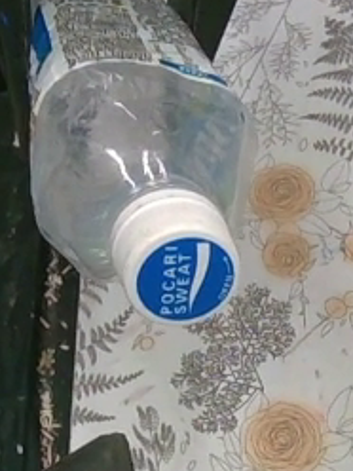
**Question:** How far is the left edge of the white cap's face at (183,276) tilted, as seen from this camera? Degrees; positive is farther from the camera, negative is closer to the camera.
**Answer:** -14

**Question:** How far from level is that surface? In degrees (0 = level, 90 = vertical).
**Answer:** 65°.

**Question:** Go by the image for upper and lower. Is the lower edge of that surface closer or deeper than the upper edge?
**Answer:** Deeper.

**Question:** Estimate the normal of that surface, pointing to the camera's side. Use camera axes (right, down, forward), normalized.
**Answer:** (0.20, 0.47, -0.86)

